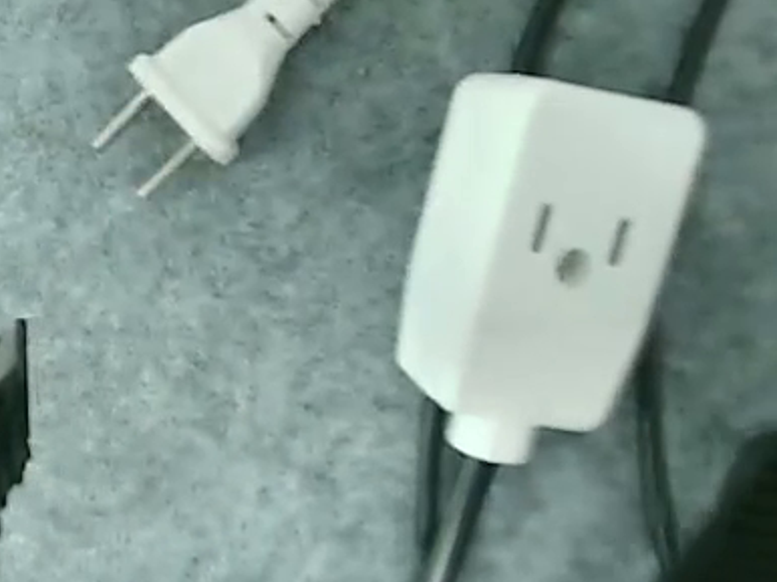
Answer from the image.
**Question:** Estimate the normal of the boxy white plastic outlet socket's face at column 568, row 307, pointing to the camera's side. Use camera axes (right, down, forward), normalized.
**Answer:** (0.27, 0.32, -0.91)

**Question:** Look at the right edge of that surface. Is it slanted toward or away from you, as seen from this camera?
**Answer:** Away from me

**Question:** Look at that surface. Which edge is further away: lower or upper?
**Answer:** The lower edge

